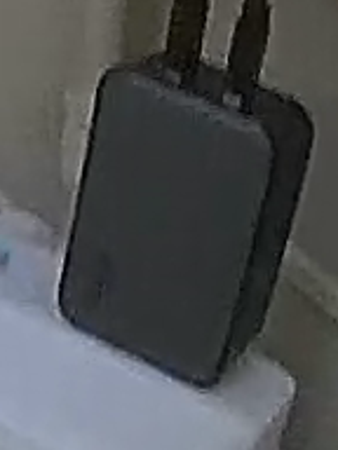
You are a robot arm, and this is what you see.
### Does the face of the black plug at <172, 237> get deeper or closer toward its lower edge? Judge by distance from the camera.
Deeper

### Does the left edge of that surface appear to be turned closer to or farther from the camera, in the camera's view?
Farther from the camera

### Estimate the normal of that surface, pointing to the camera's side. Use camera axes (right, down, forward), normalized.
x=-0.26, y=0.29, z=-0.92

